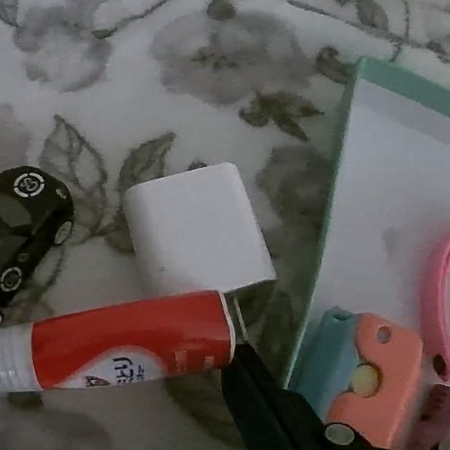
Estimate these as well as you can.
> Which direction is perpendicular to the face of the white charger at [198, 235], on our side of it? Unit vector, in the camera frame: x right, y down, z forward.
(0.16, -0.36, -0.92)
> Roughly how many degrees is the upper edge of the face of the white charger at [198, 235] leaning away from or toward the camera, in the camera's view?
20 degrees away
